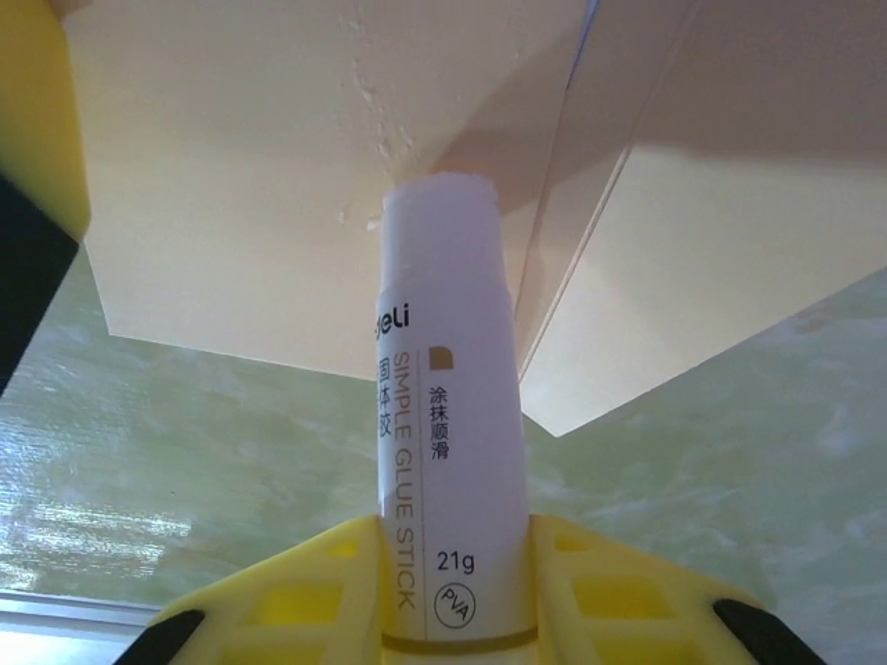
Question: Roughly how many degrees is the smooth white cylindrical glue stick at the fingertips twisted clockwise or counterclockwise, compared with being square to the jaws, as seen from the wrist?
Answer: 2 degrees counterclockwise

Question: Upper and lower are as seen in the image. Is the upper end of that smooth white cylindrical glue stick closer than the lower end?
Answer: no

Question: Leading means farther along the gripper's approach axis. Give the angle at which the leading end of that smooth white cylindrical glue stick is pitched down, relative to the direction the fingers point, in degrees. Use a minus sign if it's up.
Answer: -47

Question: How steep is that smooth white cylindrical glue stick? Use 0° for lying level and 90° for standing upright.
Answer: 61 degrees

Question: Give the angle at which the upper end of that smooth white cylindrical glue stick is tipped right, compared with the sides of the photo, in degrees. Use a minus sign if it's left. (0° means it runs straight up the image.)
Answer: -3

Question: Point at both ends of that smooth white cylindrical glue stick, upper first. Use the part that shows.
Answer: <434, 174> and <459, 651>

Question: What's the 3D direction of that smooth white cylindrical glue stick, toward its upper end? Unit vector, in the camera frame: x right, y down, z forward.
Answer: [-0.05, -0.95, 0.31]

